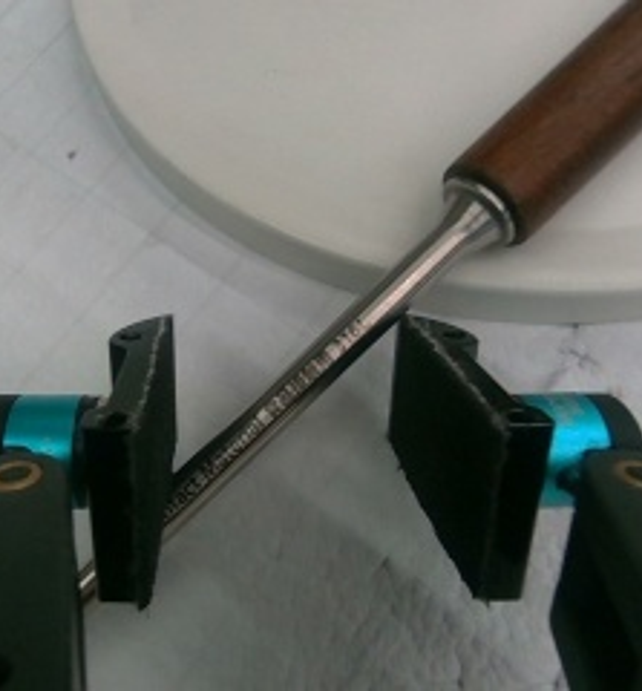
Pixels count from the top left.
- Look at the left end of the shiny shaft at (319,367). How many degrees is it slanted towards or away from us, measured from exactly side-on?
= towards by 8°
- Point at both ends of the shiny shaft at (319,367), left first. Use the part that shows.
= (154,527) and (493,196)
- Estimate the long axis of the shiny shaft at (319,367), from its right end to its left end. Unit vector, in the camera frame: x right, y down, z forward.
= x=-0.70, y=0.69, z=-0.15
